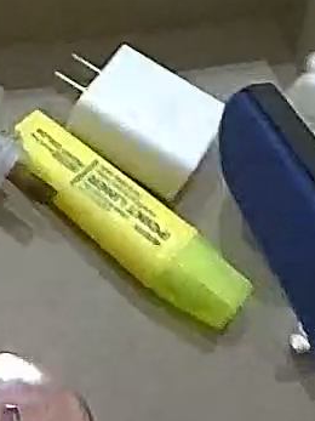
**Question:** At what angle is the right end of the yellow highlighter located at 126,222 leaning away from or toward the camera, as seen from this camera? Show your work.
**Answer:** Ends: right 237,319; left 17,122
Axis, left to right (right, down, forward): x=0.74, y=0.66, z=-0.10
Result: 7° toward the camera

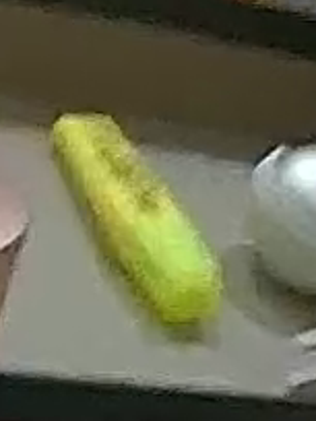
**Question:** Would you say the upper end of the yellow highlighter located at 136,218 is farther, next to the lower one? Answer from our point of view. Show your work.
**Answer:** Ends: upper 65,114; lower 204,324
Axis, lower to upper (right, down, forward): x=-0.38, y=-0.55, z=0.75
Result: yep

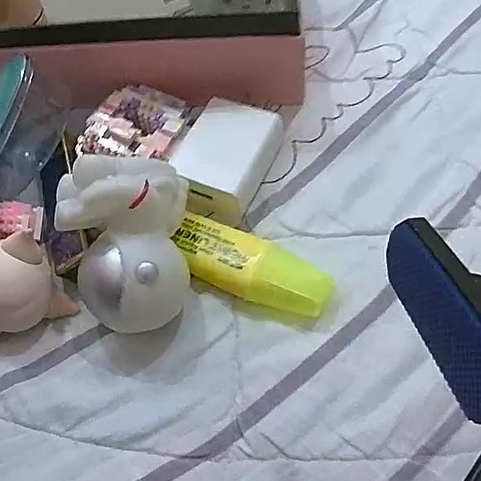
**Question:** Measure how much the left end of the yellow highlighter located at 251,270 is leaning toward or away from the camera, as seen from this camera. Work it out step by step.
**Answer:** Ends: left 174,232; right 328,305
Axis, right to left (right, down, forward): x=-0.87, y=-0.41, z=0.28
Result: 14° away from the camera

